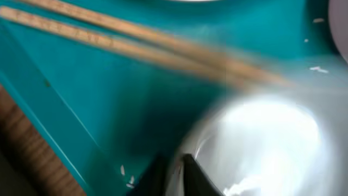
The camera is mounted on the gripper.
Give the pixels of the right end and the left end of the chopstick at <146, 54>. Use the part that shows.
<253, 86> and <0, 10>
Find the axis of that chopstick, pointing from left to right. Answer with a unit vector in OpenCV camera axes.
[0.96, 0.29, 0.00]
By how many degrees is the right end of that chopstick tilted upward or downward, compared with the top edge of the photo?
17° downward.
